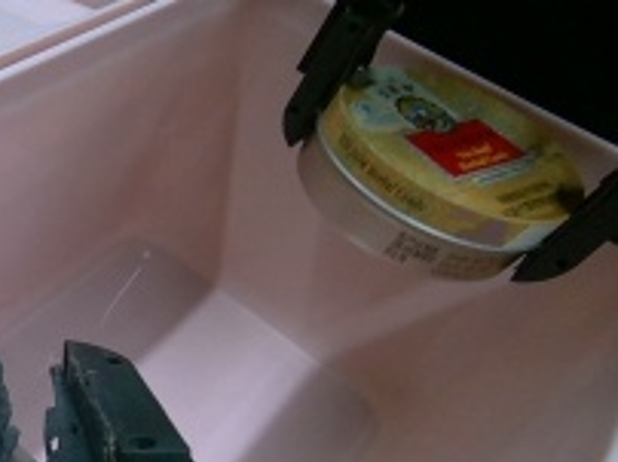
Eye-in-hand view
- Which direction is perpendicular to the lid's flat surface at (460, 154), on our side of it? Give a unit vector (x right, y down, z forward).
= x=0.48, y=-0.69, z=-0.54
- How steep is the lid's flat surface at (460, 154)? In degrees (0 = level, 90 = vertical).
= 1°.
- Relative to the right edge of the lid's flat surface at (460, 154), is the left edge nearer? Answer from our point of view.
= Yes.
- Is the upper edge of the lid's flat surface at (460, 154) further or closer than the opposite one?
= Further.
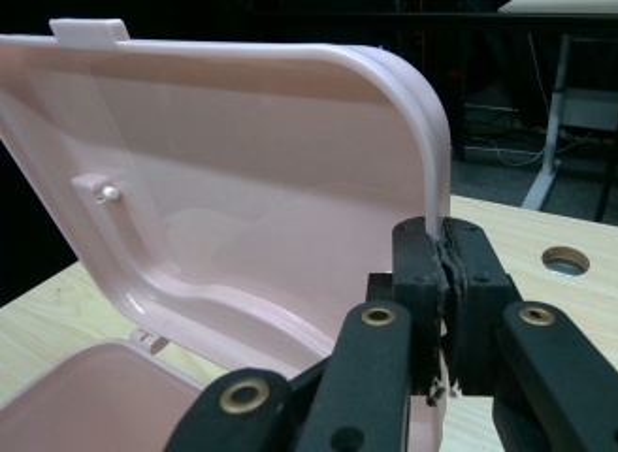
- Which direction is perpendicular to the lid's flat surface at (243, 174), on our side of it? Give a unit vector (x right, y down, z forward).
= x=-0.57, y=0.48, z=-0.67
